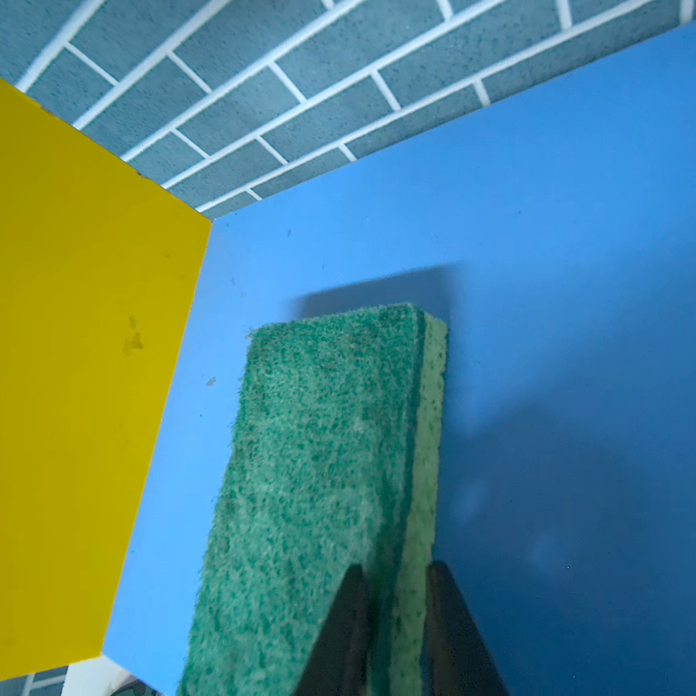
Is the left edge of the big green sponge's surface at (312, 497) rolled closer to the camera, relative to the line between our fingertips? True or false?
False.
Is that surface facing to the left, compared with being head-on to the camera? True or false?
True.
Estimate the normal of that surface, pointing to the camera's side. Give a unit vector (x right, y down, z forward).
x=-0.60, y=-0.32, z=-0.73
